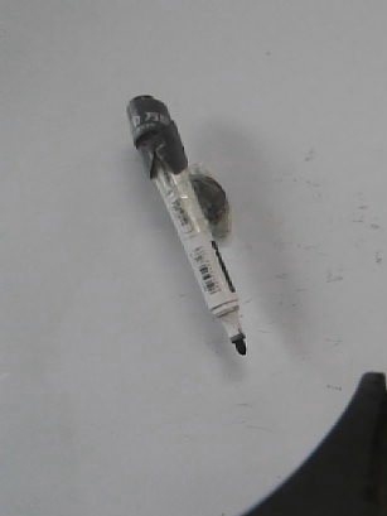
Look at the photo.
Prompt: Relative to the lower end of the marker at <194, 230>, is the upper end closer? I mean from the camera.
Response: no

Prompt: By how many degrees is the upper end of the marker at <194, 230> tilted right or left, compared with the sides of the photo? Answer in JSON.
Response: {"direction": "left", "degrees": 22}

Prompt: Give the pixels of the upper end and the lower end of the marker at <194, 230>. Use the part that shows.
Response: <139, 96> and <244, 354>

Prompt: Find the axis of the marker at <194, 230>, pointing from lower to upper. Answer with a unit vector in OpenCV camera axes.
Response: (-0.35, -0.93, 0.13)

